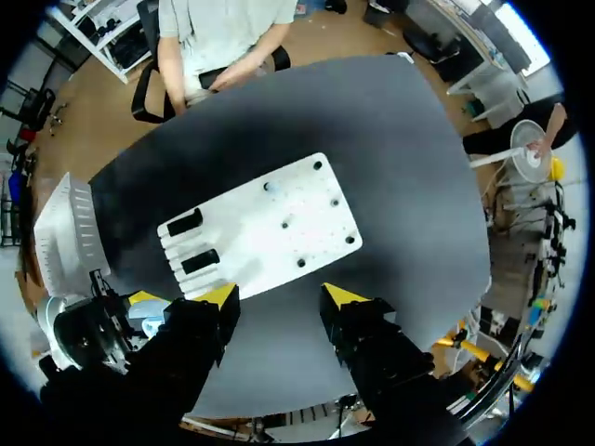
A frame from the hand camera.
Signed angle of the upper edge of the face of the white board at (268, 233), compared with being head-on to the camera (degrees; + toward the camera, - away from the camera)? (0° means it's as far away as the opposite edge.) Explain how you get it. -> Normal (right, down, forward): [0.09, 0.01, -1.00]
Result: 3
